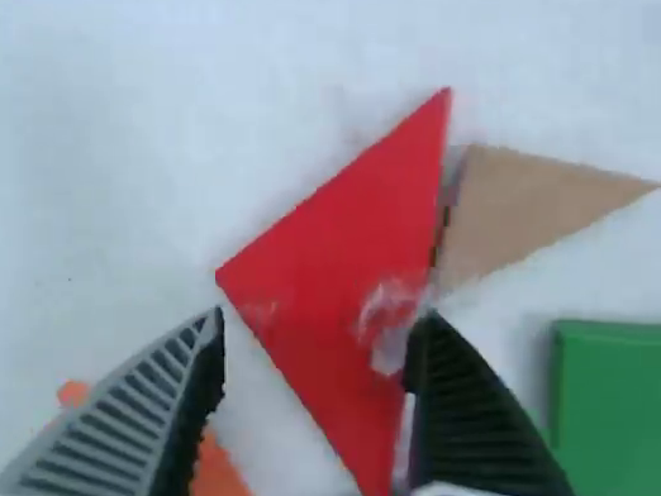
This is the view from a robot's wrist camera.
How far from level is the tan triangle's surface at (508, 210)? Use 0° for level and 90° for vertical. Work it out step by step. Normal (right, down, forward): (-0.18, 0.20, -0.96)
Up: (-0.17, 0.24, -0.96)
Result: 2°
